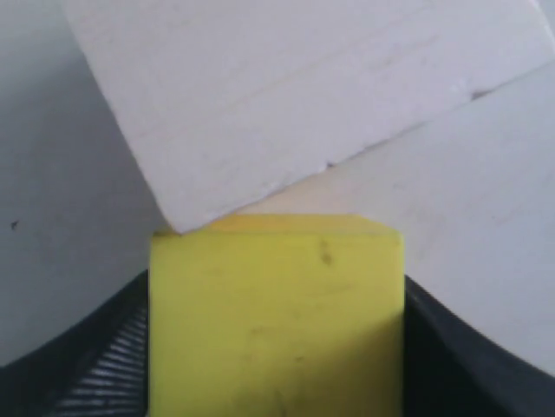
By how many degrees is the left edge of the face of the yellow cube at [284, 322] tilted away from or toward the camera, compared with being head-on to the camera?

3 deg toward the camera.

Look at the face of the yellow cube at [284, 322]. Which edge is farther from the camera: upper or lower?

The lower edge.

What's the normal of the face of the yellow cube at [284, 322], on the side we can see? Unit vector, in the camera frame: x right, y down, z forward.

[0.04, 0.08, -1.00]

